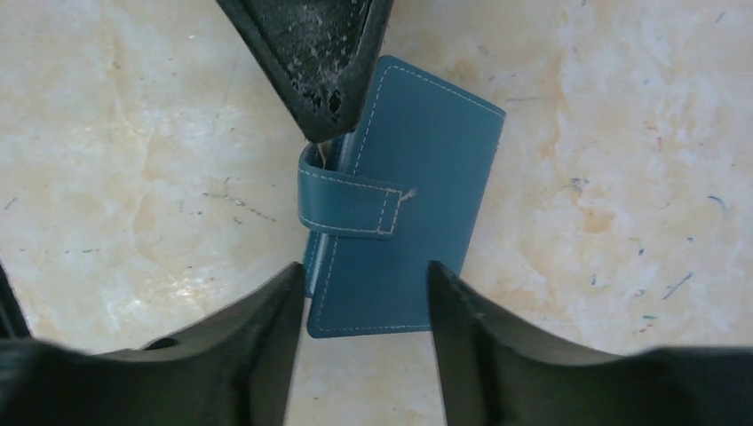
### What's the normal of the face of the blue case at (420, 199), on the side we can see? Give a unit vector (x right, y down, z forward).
[0.52, 0.24, -0.82]

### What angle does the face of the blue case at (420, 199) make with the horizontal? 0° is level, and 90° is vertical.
20°

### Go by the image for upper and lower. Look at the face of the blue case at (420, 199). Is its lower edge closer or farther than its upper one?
Farther

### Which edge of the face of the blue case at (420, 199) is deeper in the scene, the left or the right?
Right

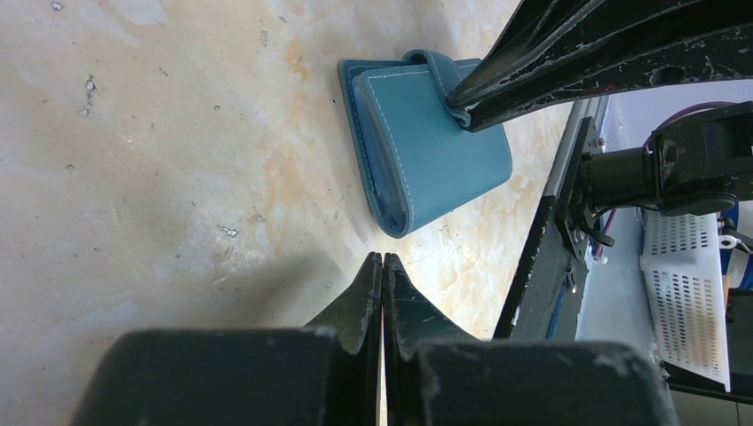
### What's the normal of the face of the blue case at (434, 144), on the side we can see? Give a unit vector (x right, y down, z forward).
[0.65, -0.14, -0.74]

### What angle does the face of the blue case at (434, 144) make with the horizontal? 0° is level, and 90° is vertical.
7°

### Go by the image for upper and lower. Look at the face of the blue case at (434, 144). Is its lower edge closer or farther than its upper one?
Closer

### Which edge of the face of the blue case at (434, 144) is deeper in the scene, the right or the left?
Right

